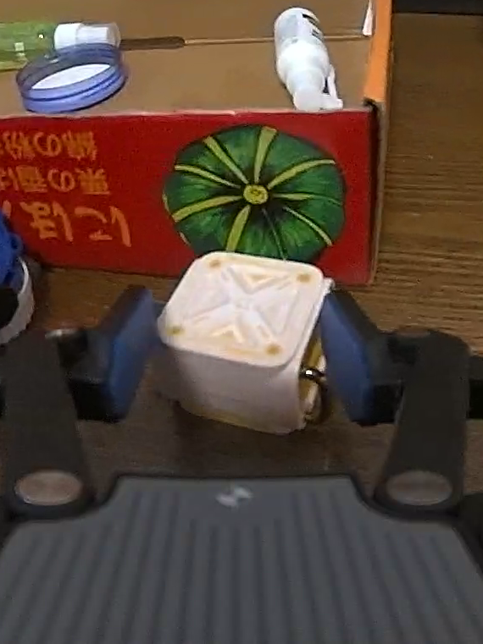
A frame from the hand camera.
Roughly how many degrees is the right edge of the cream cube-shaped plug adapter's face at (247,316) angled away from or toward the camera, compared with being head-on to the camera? toward by 8°
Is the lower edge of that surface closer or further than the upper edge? closer
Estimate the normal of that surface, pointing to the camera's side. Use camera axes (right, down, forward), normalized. (-0.13, -0.50, -0.86)
